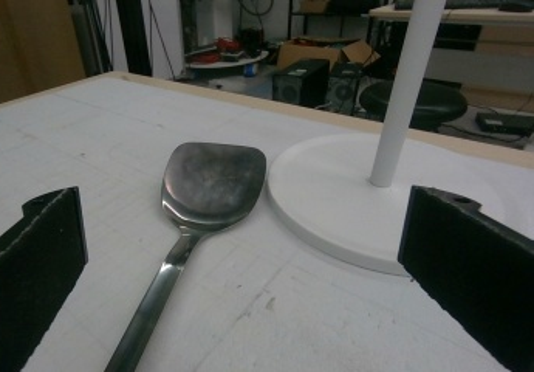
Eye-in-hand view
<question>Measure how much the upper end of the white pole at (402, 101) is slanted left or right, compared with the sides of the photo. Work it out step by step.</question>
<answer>Ends: upper (429, 0); lower (379, 187)
Result: 15° right</answer>
